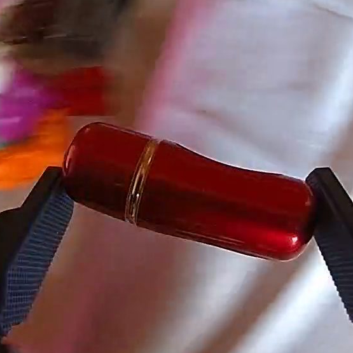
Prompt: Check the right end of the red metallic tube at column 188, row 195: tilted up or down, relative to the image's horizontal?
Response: Down.

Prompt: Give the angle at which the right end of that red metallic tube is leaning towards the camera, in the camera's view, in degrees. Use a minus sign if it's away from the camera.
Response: 0

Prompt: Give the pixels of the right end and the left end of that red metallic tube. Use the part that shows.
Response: column 312, row 233 and column 67, row 148

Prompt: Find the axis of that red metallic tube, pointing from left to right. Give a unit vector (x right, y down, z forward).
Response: x=0.94, y=0.34, z=-0.04

